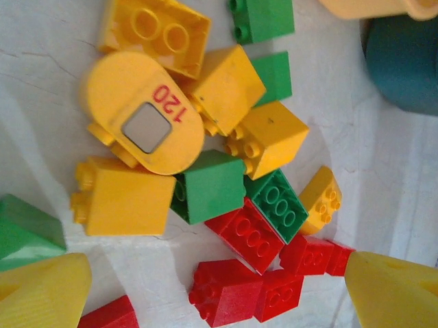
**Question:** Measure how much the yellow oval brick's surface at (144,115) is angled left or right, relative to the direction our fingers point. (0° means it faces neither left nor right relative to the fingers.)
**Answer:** Right by 33°

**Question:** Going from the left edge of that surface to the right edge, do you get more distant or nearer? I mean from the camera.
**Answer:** More distant

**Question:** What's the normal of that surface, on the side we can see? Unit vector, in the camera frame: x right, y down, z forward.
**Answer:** (0.55, 0.22, -0.81)

